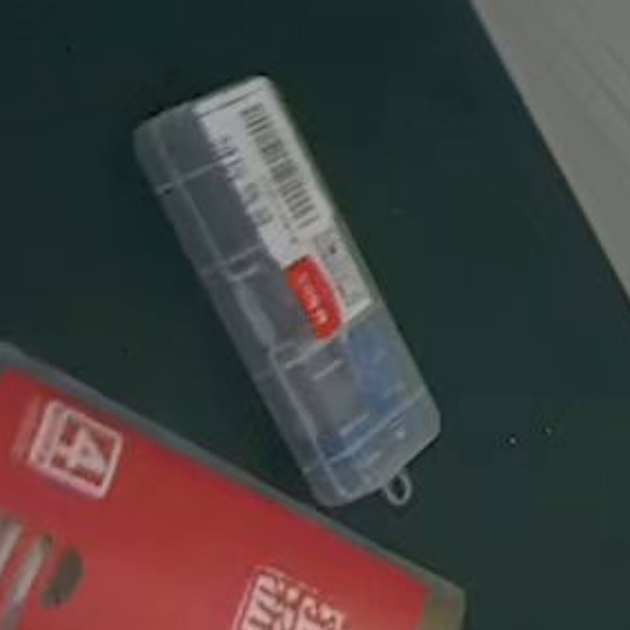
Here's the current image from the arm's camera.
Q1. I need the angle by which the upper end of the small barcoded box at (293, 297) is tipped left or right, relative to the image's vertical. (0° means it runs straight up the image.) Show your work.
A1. Ends: upper (191, 100); lower (392, 490)
Result: 27° left

